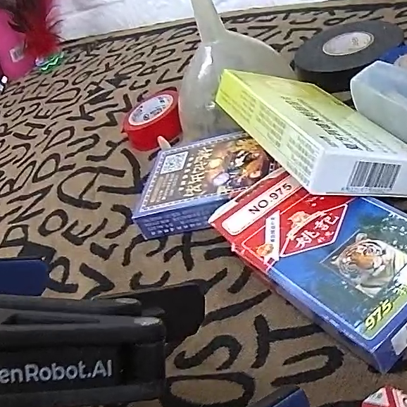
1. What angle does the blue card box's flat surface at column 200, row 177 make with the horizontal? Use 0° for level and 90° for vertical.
2°
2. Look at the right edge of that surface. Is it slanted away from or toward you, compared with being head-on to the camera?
Toward
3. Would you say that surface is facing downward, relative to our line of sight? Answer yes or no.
No
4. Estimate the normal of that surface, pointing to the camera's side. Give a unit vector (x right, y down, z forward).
x=-0.39, y=-0.71, z=-0.59
